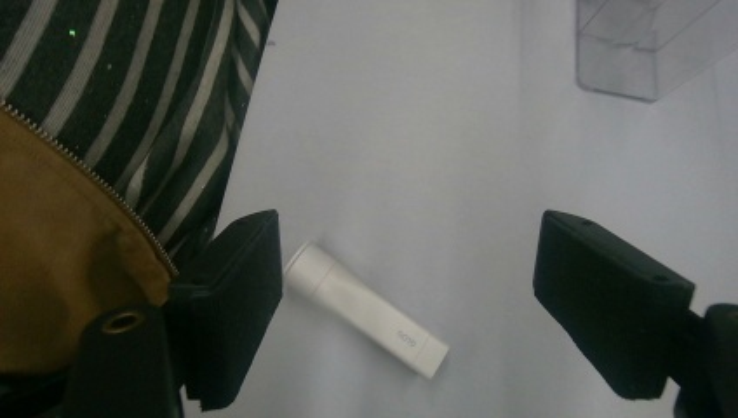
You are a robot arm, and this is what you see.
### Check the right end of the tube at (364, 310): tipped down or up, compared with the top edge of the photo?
Down.

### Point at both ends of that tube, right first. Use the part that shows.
(440, 365) and (293, 258)

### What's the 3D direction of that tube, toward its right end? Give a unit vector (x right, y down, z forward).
[0.81, 0.58, -0.04]

